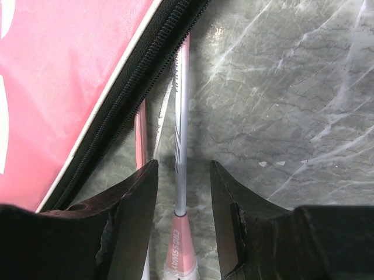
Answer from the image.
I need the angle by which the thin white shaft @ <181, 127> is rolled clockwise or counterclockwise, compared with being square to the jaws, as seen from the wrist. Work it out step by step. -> Ends: upper <182, 35>; lower <180, 216>
Axis, lower to upper (right, down, forward): (0.02, -0.94, -0.34)
Fingers: (0.02, -0.77, 0.64)
Result: Clockwise by 2°
